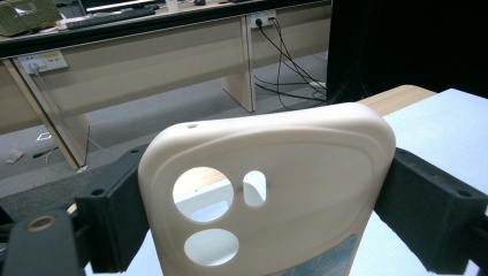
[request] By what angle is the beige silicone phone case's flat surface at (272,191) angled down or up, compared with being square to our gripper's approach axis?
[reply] 6 degrees down
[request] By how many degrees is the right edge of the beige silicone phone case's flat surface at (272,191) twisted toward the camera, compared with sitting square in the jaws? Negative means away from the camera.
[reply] -7
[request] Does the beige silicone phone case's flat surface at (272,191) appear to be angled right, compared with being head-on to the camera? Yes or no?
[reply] yes
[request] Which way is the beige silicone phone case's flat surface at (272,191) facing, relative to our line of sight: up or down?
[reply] down
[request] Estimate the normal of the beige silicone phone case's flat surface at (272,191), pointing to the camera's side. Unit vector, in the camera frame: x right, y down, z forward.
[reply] [0.13, 0.39, -0.91]
